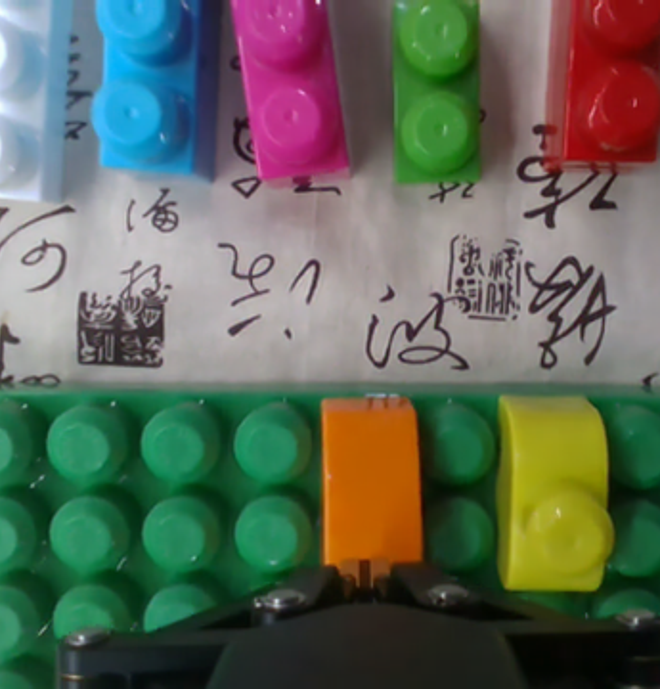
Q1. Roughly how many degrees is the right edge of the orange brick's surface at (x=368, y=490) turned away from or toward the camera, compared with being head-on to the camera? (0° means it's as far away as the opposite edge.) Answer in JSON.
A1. {"direction": "toward", "degrees": 2}

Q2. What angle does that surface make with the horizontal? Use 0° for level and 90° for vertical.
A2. 11°

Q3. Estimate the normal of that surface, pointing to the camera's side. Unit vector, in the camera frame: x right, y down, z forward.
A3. x=-0.07, y=-0.10, z=-0.99

